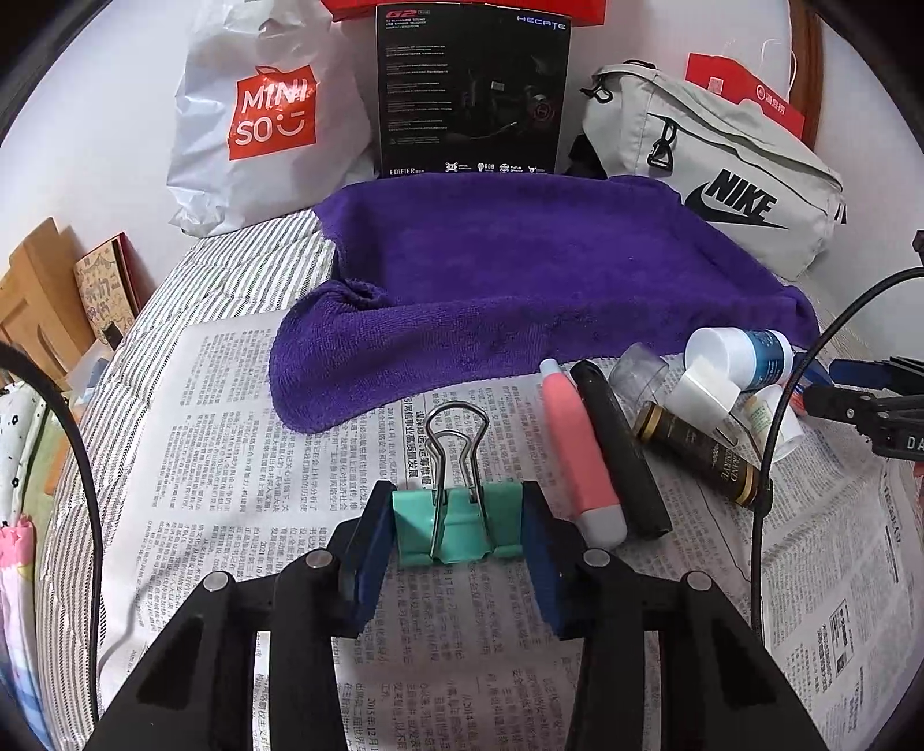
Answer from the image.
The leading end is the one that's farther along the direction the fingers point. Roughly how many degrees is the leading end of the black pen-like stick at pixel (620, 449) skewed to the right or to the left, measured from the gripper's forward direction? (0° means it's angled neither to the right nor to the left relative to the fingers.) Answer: to the left by 10 deg
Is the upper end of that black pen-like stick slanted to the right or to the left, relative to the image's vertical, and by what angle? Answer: to the left by 22 deg
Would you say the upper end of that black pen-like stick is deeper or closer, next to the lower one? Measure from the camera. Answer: deeper
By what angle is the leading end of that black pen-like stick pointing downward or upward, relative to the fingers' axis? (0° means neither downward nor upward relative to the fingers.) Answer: upward by 37 deg
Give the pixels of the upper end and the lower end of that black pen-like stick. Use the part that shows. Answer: (580, 361) and (653, 540)
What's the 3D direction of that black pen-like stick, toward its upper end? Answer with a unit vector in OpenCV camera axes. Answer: x=-0.15, y=-0.74, z=0.65
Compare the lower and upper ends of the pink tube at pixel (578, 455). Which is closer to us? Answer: the lower end
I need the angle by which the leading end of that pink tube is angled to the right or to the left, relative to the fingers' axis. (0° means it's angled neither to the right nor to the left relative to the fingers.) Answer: to the left by 8 deg
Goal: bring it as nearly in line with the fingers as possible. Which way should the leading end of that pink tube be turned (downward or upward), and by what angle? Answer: turn it downward by 36 deg
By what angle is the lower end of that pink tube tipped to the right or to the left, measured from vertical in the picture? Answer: to the right by 18 deg
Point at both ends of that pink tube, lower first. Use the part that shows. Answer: (606, 551) and (544, 361)
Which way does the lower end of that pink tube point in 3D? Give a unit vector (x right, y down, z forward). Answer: x=0.12, y=0.73, z=-0.67
